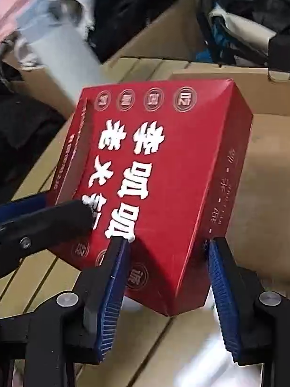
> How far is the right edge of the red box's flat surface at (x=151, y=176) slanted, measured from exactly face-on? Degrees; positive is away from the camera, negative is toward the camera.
-37
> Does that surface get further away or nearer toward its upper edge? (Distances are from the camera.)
further away
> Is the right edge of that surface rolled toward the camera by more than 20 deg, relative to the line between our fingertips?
yes
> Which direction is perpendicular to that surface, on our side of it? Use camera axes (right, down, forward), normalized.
(-0.61, -0.14, -0.78)
